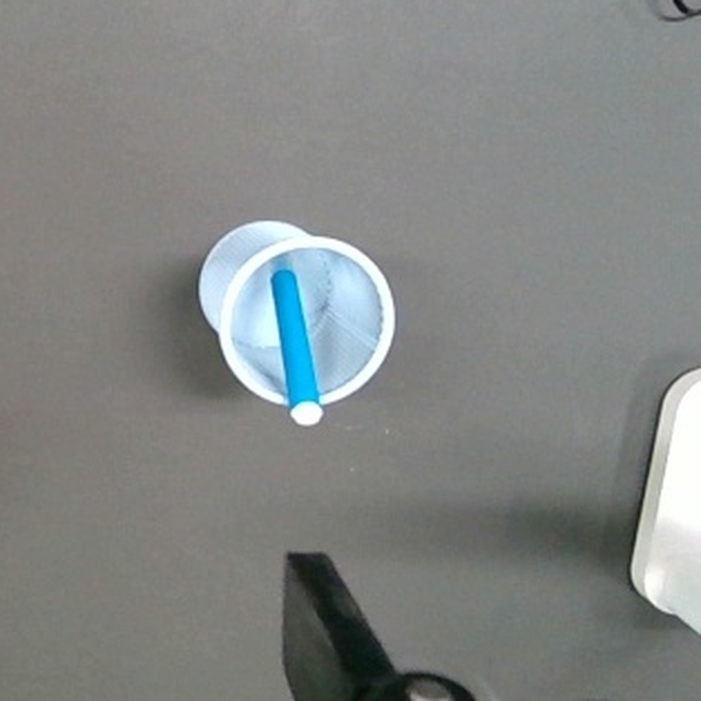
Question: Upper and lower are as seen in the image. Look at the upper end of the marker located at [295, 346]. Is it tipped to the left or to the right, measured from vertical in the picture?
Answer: left

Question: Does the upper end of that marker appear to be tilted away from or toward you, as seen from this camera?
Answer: away

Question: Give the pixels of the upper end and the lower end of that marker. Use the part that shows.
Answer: [282, 268] and [309, 425]

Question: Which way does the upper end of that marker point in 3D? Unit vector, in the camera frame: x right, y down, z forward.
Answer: (-0.16, -0.81, 0.57)

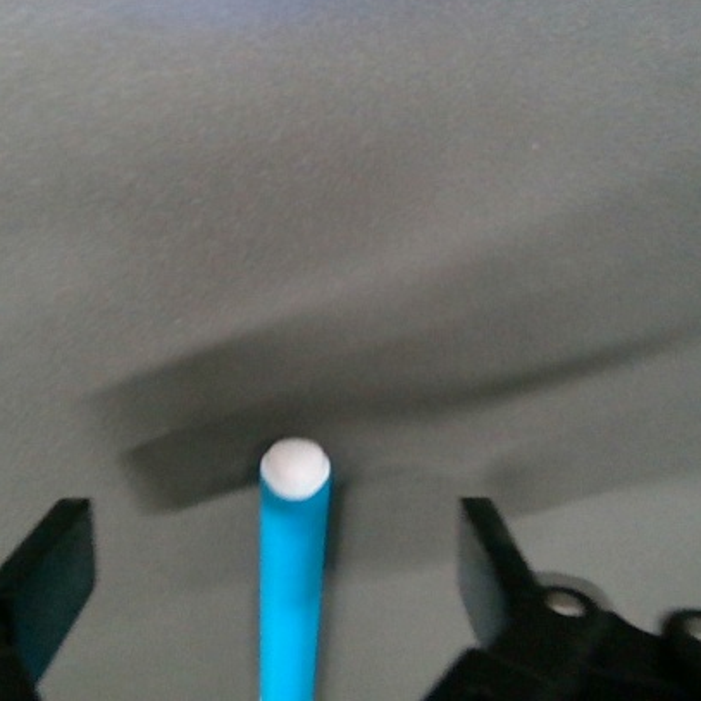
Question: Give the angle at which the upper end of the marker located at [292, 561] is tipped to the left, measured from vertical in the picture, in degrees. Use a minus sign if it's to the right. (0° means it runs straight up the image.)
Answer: -2

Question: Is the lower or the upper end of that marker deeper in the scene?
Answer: lower

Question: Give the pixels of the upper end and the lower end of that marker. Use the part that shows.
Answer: [297, 439] and [287, 700]

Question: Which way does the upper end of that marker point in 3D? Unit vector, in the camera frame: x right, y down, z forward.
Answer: (0.07, -0.82, -0.57)

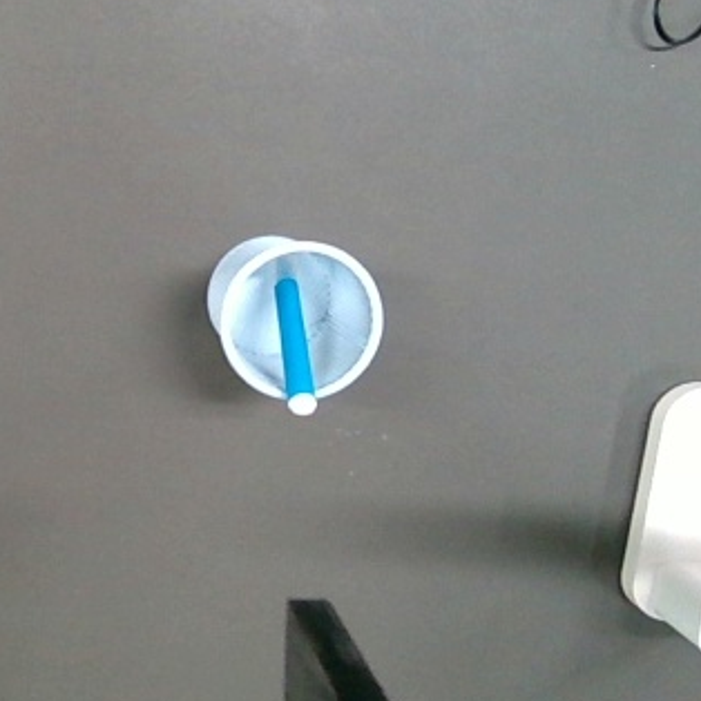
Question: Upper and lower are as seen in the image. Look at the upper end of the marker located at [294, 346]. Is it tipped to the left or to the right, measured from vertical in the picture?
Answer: left

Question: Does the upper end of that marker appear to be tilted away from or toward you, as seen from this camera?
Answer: away

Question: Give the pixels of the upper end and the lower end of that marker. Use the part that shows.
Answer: [284, 278] and [304, 414]

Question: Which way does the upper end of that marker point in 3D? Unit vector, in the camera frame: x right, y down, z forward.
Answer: (-0.14, -0.71, 0.69)

